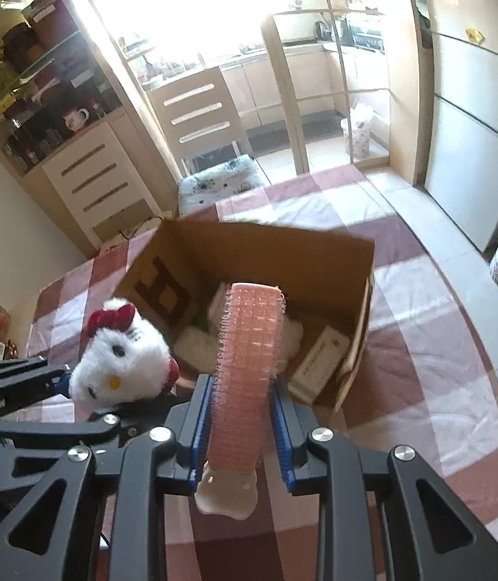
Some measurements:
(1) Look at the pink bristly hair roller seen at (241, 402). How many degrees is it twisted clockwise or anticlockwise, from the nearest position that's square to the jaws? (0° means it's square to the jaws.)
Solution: 8 degrees clockwise
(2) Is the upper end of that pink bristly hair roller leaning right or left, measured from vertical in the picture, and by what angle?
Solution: 8 degrees right
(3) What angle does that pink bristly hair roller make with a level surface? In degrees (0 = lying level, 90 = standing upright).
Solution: 19 degrees
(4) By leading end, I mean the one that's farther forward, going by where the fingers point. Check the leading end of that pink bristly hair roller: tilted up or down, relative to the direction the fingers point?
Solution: up
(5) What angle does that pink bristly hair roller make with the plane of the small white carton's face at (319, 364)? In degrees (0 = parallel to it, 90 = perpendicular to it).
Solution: 19 degrees
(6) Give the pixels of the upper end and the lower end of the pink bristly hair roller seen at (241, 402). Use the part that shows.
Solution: (256, 284) and (224, 518)
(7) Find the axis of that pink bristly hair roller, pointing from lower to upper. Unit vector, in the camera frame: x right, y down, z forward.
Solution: (0.12, -0.97, 0.19)
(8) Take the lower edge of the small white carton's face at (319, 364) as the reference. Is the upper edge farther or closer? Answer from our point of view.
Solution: farther
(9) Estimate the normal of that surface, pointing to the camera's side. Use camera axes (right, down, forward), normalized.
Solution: (-0.26, -0.53, -0.81)
